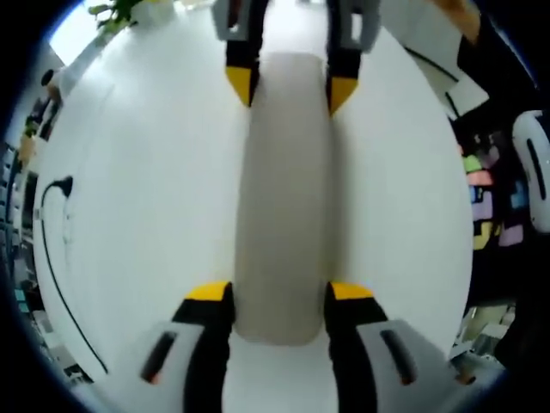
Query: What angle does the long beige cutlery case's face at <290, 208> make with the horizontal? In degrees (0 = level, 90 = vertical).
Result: 3 degrees.
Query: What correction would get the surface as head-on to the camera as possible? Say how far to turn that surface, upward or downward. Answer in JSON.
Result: {"turn": "down", "degrees": 5}
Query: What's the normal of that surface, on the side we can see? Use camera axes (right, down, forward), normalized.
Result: [-0.02, -0.10, -0.99]
